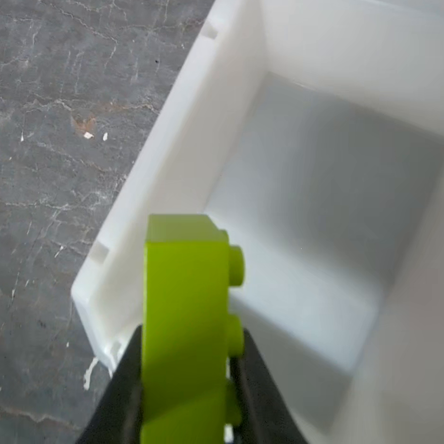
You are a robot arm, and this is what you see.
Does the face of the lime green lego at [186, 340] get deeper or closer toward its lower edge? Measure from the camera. Deeper
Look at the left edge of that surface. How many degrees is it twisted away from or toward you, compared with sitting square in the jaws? 7 degrees toward me
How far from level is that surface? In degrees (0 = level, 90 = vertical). 29 degrees
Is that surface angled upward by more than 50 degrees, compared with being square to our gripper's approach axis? No
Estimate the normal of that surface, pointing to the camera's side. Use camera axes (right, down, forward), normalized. [0.21, 0.20, -0.96]
